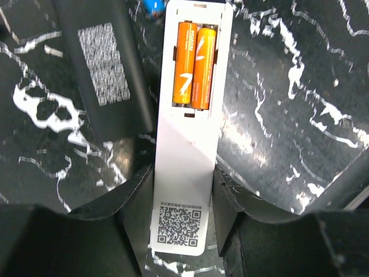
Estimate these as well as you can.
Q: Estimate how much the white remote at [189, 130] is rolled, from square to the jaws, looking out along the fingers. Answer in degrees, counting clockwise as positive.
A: 7
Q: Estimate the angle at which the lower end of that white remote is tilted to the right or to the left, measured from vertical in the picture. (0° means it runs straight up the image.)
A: 6° to the left
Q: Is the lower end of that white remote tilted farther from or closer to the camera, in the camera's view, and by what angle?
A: 8° farther from the camera
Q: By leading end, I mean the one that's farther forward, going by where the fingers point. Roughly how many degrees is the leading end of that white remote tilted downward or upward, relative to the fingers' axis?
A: 49° upward
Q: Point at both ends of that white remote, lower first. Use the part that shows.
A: [176, 254] and [203, 1]
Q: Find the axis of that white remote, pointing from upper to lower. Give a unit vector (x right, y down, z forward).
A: x=-0.10, y=0.99, z=0.14
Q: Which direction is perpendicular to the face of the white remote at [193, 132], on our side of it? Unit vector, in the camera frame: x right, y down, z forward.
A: x=-0.02, y=0.13, z=-0.99
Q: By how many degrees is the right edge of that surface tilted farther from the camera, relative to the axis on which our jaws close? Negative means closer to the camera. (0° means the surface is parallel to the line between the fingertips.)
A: -1
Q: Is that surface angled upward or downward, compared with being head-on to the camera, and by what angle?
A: 6° downward
